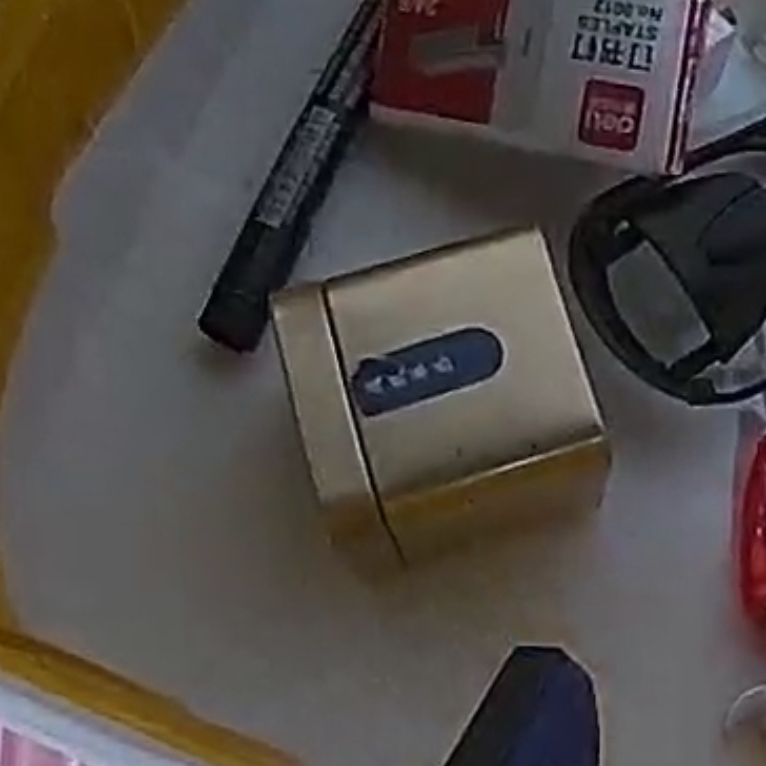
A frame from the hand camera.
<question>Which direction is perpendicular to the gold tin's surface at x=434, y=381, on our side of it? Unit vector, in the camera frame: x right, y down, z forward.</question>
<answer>(-0.09, -0.31, -0.95)</answer>
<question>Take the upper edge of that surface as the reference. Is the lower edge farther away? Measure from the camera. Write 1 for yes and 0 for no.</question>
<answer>0</answer>
